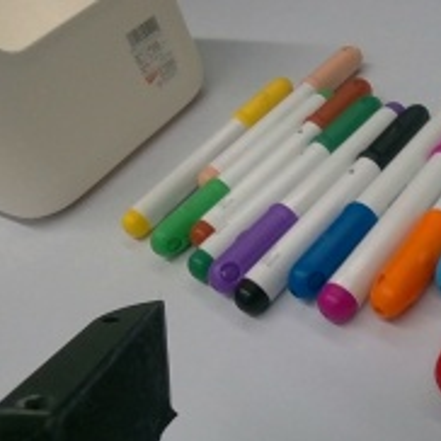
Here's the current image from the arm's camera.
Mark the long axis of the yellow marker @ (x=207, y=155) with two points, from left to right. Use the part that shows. (x=128, y=232) and (x=287, y=78)
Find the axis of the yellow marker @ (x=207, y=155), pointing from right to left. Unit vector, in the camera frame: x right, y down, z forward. [-0.64, 0.68, -0.35]
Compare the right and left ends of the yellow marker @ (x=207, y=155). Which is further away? right
